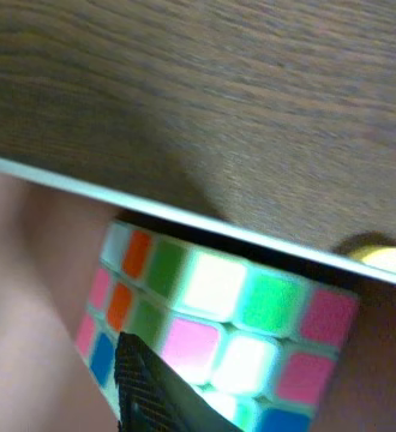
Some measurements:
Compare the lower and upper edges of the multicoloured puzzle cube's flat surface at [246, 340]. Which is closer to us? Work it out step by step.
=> Normal (right, down, forward): (0.49, 0.14, -0.86)
Result: upper
